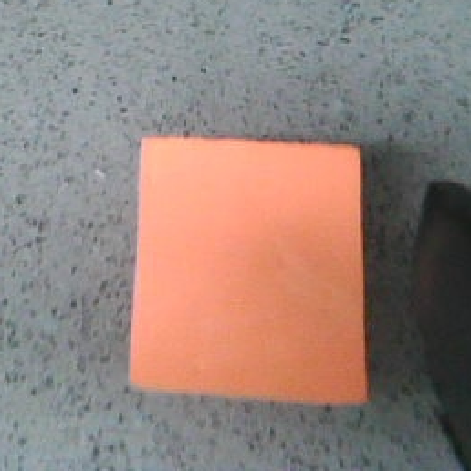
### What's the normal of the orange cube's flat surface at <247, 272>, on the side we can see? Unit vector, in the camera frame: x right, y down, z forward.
x=0.06, y=-0.19, z=-0.98

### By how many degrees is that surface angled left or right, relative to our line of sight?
Right by 4°.

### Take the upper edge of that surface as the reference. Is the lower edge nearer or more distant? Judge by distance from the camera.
Nearer.

